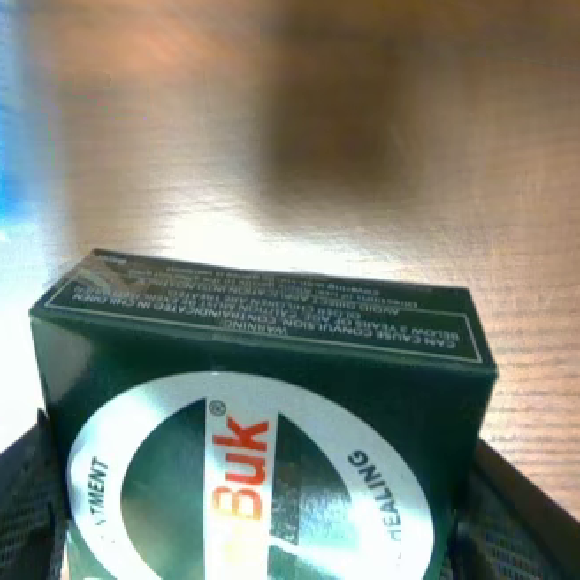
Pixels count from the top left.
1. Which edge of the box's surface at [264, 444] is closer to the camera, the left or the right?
Right
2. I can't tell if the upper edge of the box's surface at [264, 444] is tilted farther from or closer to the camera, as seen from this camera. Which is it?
Closer
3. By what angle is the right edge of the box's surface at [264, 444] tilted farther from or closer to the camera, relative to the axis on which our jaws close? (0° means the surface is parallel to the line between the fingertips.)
8 degrees closer
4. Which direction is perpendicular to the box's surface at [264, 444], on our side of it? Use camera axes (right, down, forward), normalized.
x=-0.09, y=0.40, z=-0.91
